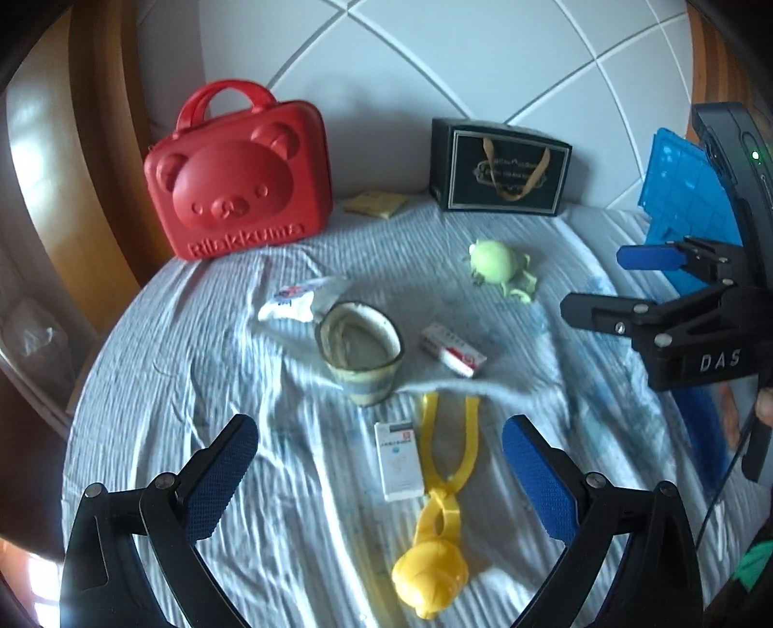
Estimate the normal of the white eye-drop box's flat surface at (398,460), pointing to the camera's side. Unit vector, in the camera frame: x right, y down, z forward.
[-0.02, -0.72, -0.70]

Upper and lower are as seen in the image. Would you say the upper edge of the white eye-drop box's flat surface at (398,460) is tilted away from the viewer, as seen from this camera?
Yes.

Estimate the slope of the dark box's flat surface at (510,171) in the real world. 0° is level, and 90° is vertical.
90°.

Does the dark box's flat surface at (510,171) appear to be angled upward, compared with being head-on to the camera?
No.

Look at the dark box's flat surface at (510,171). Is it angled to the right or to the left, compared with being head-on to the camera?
To the right.

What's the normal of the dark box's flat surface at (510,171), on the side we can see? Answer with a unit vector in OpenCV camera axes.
[0.09, 0.70, -0.71]

